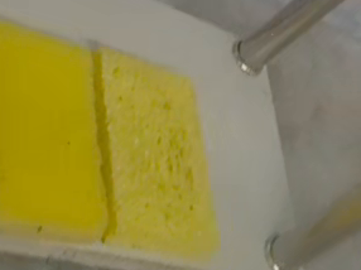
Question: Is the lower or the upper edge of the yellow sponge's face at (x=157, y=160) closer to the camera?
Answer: The lower edge

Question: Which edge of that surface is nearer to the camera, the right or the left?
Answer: The left edge

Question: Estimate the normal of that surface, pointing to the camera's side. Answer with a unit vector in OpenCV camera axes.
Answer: [0.62, -0.45, -0.64]

